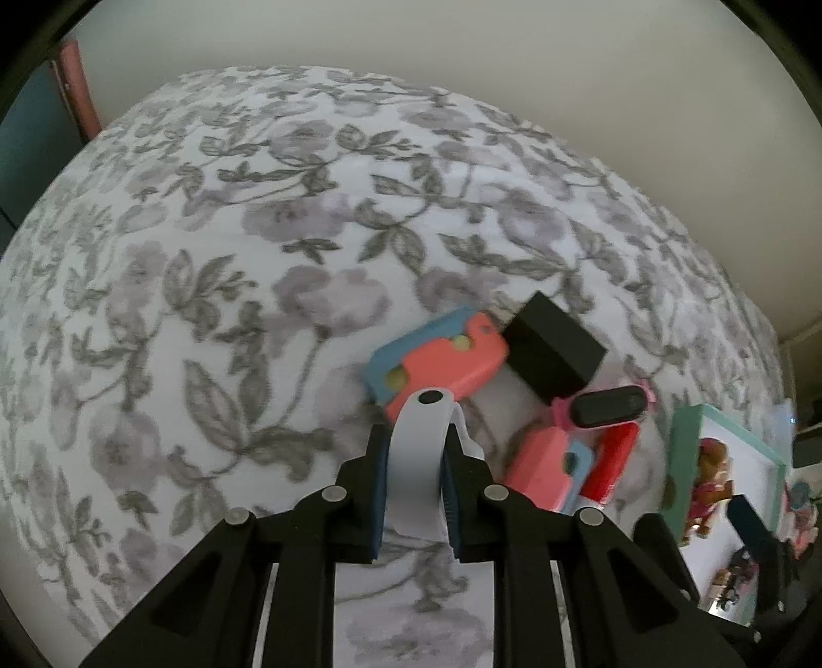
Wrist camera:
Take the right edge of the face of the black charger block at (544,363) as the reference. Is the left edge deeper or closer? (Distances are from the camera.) Deeper
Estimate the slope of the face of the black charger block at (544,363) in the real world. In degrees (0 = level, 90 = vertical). 84 deg
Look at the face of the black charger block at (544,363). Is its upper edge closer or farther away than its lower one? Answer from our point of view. Closer
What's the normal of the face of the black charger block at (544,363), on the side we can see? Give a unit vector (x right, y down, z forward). (-0.71, 0.55, -0.44)
